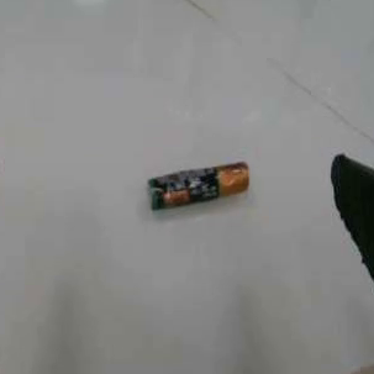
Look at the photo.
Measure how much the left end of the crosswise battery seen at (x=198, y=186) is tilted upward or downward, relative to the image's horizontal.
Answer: Down by 11 degrees.
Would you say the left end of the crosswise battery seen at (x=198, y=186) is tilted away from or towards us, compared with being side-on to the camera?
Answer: Towards.
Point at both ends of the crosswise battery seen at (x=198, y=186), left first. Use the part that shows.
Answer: (x=149, y=196) and (x=249, y=176)
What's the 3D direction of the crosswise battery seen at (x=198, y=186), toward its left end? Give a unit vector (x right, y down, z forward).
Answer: [-0.96, 0.14, -0.24]
